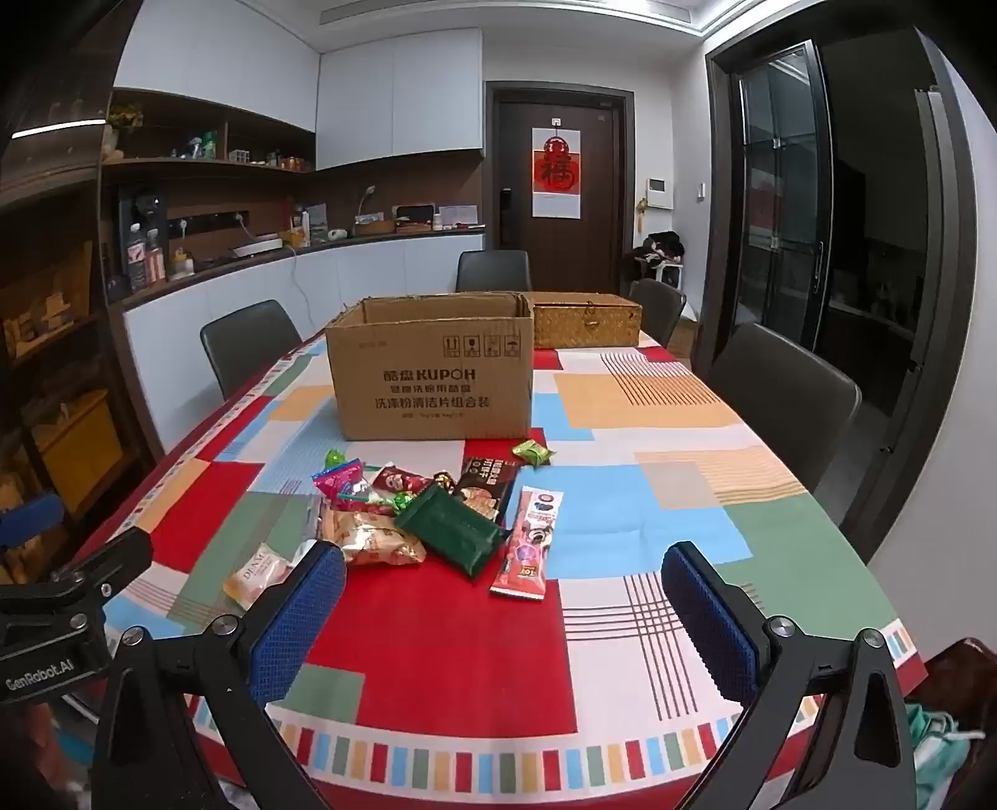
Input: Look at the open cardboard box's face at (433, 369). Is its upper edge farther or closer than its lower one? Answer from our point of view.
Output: Closer
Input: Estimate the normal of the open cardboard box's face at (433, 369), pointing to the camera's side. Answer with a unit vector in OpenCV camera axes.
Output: (0.00, 0.48, -0.88)
